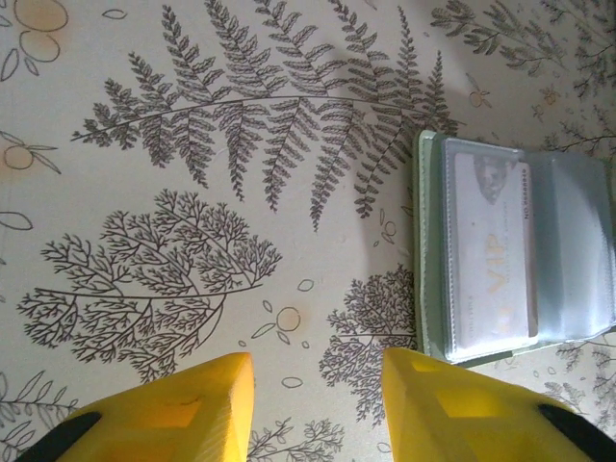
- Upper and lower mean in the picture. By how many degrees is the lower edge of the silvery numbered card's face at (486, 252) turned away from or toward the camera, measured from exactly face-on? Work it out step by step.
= Normal (right, down, forward): (0.41, -0.06, -0.91)
Result: Toward the camera by 2 degrees
